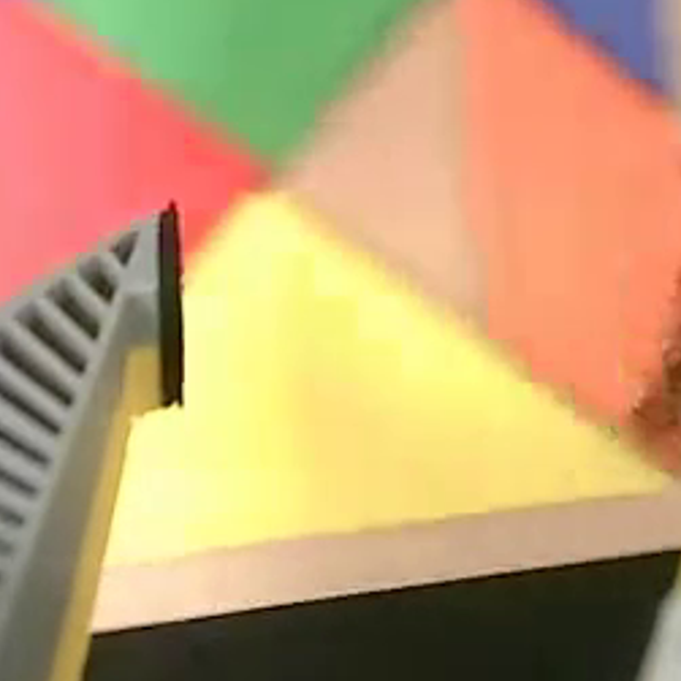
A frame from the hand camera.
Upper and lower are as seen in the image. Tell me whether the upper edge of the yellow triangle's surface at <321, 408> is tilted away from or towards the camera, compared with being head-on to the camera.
Towards the camera.

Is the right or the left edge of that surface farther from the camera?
The right edge.

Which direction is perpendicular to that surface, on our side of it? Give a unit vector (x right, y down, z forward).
x=0.15, y=0.46, z=-0.87

